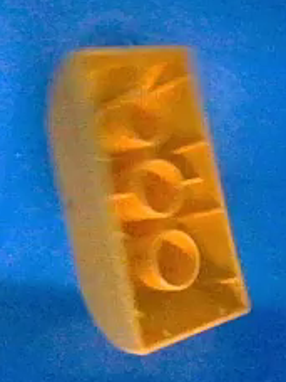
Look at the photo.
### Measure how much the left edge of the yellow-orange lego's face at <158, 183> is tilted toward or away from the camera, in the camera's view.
17° toward

